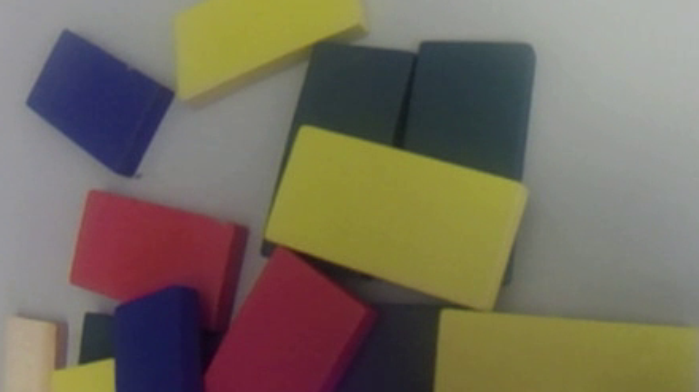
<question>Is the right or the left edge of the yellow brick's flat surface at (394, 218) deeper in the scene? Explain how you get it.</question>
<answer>Normal (right, down, forward): x=-0.38, y=-0.18, z=-0.90
Result: Left.</answer>
